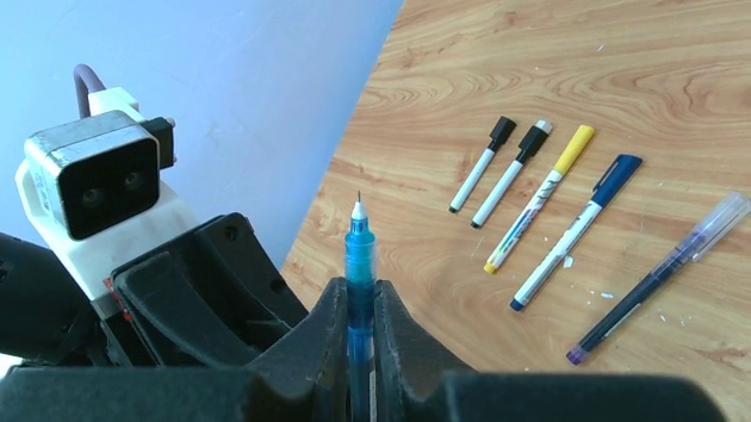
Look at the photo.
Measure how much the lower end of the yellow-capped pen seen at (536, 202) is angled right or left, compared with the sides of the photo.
35 degrees left
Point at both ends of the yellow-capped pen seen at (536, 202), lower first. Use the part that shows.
(487, 272) and (590, 126)
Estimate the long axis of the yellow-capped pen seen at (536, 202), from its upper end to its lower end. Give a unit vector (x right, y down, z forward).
[-0.52, 0.84, 0.18]
